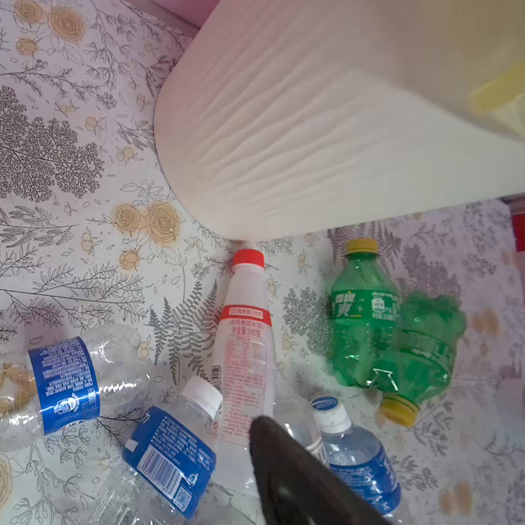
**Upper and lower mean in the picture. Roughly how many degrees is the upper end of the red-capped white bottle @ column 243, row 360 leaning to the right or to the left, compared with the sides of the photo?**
Right by 4 degrees.

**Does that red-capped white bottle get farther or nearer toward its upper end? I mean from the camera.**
Farther.

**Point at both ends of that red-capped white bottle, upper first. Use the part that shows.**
column 251, row 249 and column 234, row 490

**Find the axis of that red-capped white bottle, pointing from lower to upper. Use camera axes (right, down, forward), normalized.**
(0.05, -0.88, 0.48)

